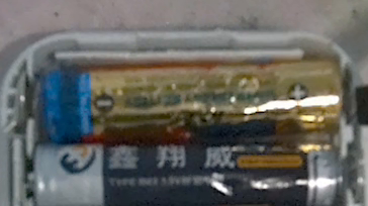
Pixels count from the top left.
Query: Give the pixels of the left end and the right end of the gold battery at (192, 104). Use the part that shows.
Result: (40, 105) and (344, 103)
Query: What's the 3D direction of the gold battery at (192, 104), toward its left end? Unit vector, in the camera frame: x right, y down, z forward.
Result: x=-1.00, y=0.01, z=-0.05
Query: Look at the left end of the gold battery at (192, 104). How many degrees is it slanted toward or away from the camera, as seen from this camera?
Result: 4° toward
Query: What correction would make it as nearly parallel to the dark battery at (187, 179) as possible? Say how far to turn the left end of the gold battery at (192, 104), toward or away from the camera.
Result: Turn it 1° toward the camera
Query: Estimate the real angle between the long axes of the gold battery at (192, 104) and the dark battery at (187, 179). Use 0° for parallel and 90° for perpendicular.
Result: 1°
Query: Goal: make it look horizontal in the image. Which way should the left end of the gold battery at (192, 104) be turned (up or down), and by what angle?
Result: 0°
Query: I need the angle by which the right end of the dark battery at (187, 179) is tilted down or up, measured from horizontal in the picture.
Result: 0°
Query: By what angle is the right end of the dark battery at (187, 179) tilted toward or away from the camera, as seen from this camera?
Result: 4° away
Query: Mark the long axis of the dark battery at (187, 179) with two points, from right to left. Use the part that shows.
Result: (340, 178) and (33, 180)
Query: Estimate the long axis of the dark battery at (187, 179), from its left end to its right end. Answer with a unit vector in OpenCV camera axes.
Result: x=1.00, y=0.00, z=0.06
